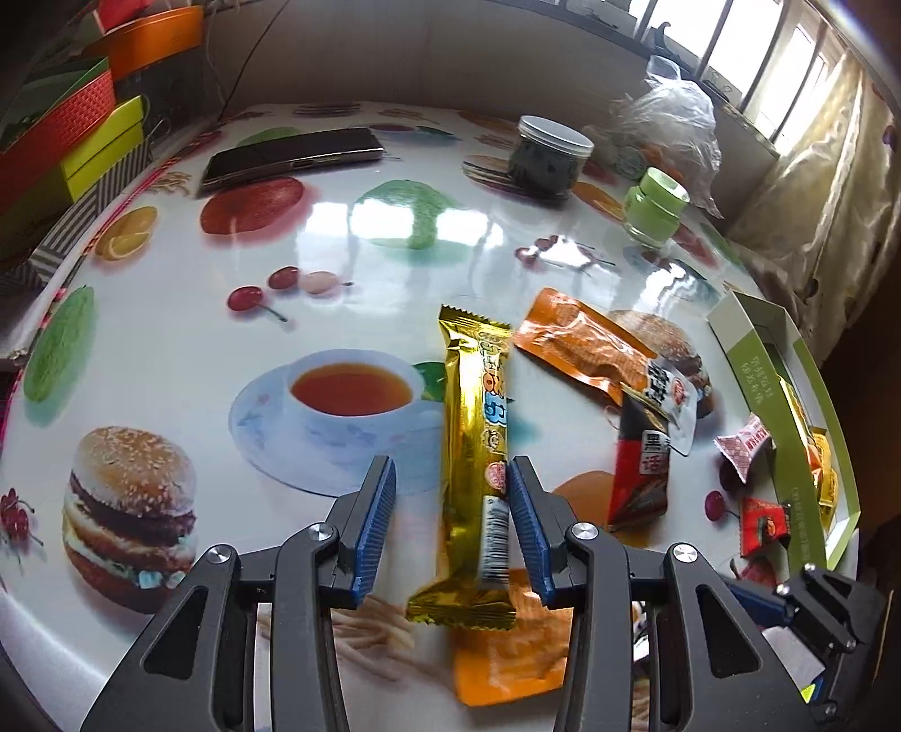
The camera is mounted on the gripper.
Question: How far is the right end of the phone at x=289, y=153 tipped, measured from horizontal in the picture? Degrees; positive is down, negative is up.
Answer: -12

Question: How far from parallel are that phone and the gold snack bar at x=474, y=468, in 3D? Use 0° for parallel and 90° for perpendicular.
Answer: 63°

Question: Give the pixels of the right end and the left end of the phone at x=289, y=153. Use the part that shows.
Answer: x=384, y=140 and x=196, y=179

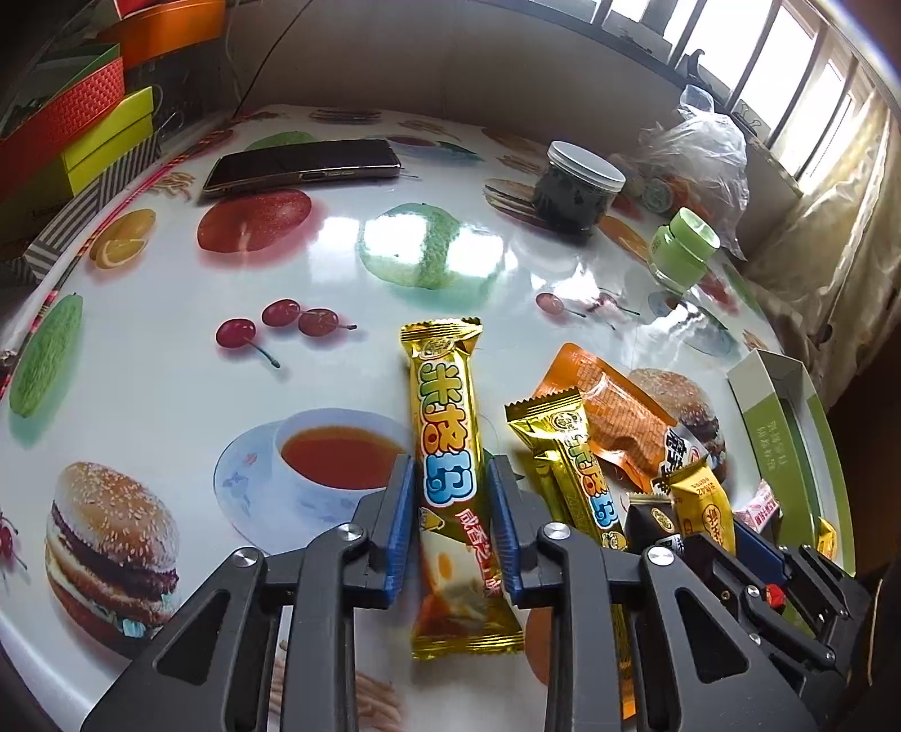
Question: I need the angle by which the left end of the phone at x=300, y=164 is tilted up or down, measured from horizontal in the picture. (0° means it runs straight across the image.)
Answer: Down by 7°

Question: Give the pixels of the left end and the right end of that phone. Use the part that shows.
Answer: x=200, y=182 and x=402, y=158

